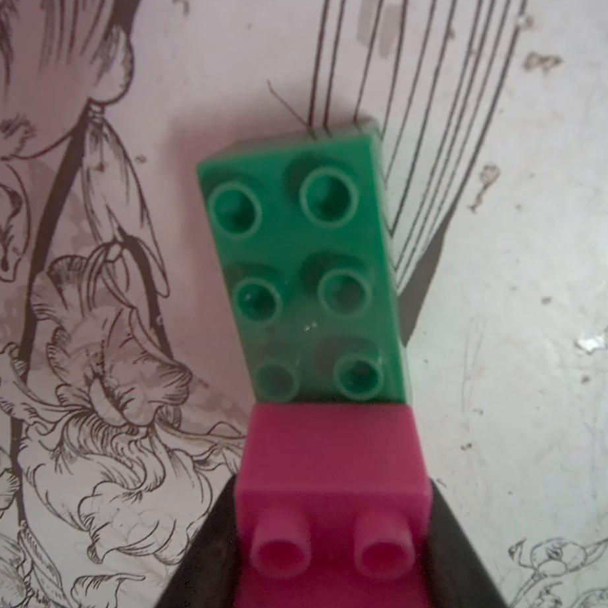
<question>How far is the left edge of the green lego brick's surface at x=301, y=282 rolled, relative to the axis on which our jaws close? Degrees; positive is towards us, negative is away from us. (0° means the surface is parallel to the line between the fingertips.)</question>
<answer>-2</answer>
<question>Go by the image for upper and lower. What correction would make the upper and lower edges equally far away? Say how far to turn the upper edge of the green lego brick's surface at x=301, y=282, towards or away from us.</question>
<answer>Turn it 24 degrees away from us</answer>
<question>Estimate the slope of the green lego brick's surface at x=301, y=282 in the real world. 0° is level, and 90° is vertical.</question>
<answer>7 degrees</answer>
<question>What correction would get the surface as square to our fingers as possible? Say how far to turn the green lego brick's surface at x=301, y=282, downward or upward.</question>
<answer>Turn it 6 degrees down</answer>
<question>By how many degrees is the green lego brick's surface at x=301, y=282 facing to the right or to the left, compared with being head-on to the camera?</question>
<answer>7 degrees left</answer>
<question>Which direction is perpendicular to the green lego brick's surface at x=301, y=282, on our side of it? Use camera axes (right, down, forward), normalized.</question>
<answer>[-0.10, 0.45, -0.89]</answer>
